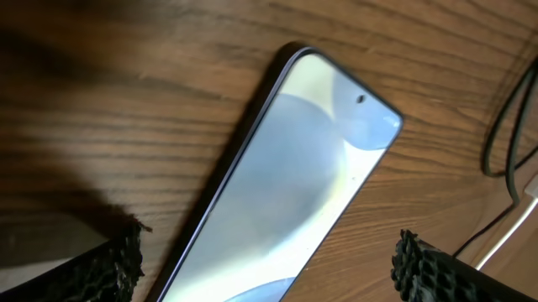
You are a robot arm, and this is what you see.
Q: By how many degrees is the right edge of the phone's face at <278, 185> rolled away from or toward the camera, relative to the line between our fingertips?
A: Away from the camera by 27 degrees
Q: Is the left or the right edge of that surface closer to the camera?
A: The left edge
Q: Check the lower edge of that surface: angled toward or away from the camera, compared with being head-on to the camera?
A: Away from the camera
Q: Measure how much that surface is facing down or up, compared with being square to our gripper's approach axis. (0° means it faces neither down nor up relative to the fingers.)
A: Down by 5 degrees
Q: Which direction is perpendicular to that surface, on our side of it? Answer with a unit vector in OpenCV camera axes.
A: [0.44, 0.46, -0.77]
